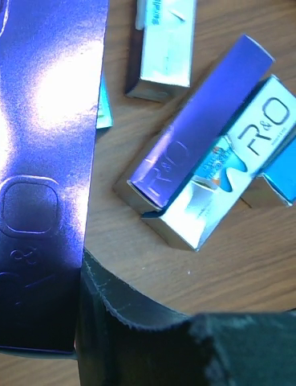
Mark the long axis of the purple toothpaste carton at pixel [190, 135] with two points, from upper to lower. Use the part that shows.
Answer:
[260, 42] and [134, 208]
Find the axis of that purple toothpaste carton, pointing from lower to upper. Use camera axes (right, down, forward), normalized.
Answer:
[0.56, -0.76, 0.32]
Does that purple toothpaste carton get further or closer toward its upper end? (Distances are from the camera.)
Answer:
further
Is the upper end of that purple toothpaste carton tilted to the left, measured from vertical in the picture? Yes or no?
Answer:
no
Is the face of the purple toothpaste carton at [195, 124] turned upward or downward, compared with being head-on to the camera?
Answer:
upward
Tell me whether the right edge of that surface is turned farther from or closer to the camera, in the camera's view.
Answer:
farther from the camera
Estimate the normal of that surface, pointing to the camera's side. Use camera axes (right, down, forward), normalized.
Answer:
[0.41, -0.08, -0.91]
